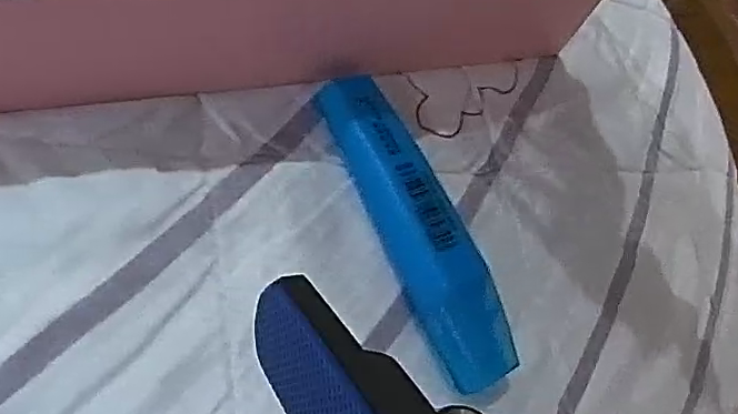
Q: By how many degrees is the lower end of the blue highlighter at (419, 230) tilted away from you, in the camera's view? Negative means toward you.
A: -11
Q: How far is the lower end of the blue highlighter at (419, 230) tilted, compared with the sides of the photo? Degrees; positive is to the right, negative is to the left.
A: 27
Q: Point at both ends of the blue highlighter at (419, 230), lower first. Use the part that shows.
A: (489, 388) and (334, 78)
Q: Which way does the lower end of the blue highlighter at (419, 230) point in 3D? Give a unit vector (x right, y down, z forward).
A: [0.47, 0.85, -0.24]
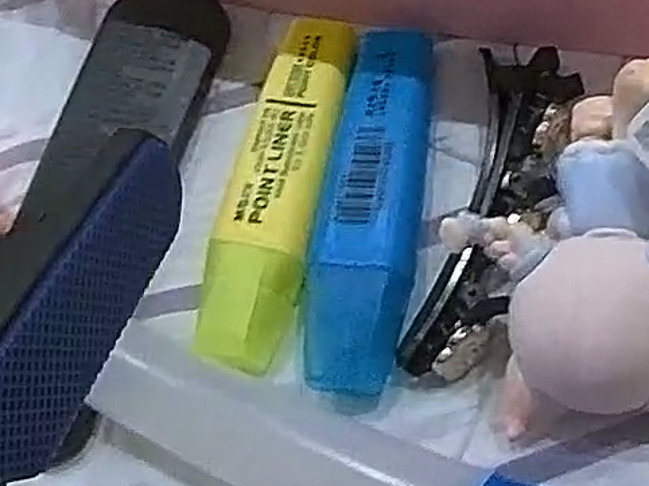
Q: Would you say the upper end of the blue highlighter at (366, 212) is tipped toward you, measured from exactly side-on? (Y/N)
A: N
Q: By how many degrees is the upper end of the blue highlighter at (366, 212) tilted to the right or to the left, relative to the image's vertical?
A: 9° to the right
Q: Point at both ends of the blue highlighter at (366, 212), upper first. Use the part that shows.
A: (397, 28) and (339, 394)
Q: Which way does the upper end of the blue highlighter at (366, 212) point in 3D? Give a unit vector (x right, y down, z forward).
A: [0.18, -0.91, 0.38]
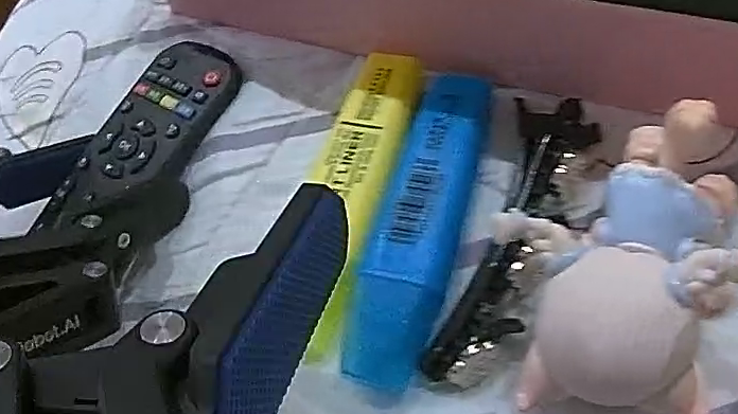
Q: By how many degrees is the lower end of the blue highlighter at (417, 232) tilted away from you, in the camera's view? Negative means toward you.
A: -23
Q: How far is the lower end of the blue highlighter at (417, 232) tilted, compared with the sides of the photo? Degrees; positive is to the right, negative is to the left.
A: -17
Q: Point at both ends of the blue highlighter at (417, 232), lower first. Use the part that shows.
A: (370, 389) and (468, 75)
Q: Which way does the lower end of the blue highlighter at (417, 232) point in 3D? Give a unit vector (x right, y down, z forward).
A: [-0.32, 0.87, -0.38]
